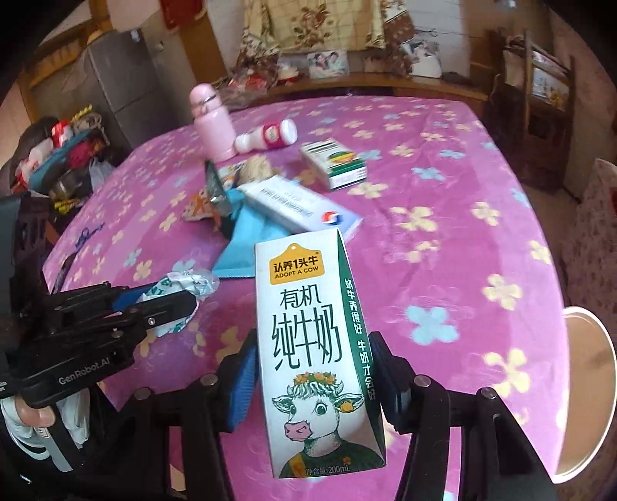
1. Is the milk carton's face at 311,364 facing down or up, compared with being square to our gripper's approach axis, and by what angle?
up by 44°
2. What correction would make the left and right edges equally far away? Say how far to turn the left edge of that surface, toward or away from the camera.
turn it toward the camera by 7°
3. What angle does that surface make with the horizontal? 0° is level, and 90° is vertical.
8°
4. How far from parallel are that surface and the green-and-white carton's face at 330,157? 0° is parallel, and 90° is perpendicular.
8°
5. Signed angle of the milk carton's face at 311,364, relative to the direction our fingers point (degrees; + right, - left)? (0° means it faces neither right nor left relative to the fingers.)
-10
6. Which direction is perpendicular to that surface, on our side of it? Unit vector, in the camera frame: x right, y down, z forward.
[-0.13, -0.56, -0.82]
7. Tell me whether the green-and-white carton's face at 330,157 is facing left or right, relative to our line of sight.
left
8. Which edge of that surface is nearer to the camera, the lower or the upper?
the lower edge
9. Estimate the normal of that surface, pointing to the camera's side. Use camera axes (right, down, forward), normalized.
[-0.21, -0.64, -0.74]
